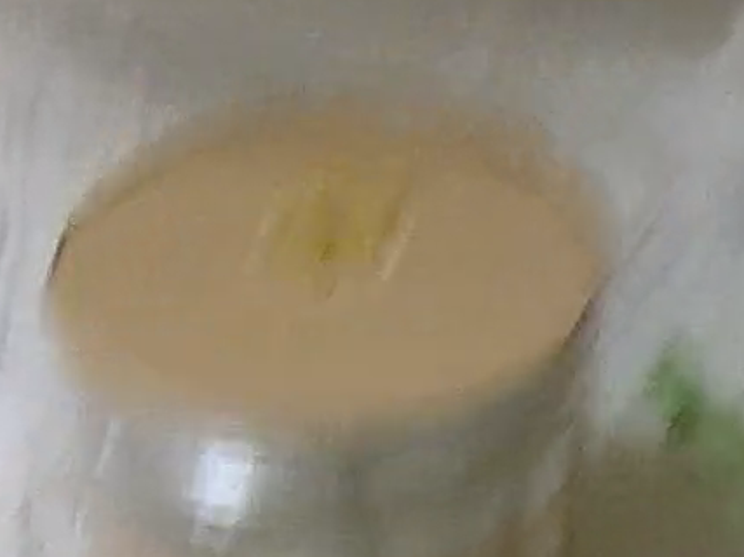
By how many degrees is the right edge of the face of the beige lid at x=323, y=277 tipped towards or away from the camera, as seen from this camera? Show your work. Normal (right, down, forward): (0.00, -0.74, -0.68)
Result: 3 degrees towards the camera
